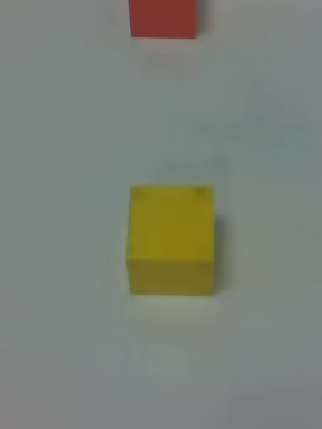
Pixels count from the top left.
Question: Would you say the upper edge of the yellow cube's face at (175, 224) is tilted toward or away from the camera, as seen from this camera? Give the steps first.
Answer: Normal (right, down, forward): x=-0.02, y=-0.49, z=-0.87
Result: Away from the camera.

